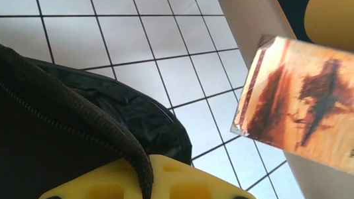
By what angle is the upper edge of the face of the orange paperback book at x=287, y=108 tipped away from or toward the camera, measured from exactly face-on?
Toward by 10 deg.
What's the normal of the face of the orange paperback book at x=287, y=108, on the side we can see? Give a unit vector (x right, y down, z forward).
x=-0.32, y=0.15, z=-0.94
